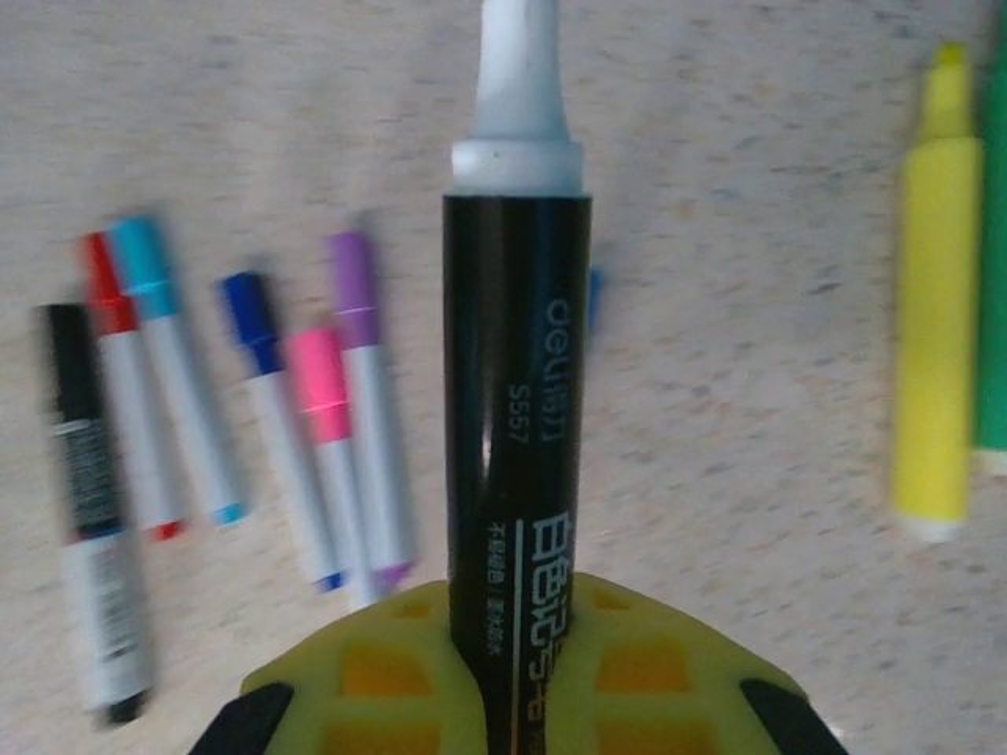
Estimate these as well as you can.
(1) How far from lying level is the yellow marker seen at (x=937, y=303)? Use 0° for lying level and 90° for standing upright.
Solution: 1 degree
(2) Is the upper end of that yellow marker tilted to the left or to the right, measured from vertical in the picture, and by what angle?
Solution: 3 degrees to the right
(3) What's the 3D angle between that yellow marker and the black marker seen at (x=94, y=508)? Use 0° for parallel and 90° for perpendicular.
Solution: 8 degrees
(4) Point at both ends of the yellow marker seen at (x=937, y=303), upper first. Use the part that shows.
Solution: (x=953, y=42) and (x=924, y=540)
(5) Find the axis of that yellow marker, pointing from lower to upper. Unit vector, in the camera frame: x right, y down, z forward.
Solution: [0.04, -1.00, -0.02]
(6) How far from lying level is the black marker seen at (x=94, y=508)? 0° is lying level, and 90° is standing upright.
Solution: 4 degrees
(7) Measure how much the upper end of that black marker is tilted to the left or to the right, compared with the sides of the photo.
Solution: 8 degrees to the left
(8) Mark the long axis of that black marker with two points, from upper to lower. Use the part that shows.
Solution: (x=64, y=304) and (x=126, y=722)
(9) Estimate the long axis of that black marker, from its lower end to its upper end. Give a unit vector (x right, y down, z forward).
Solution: [-0.11, -0.99, -0.05]
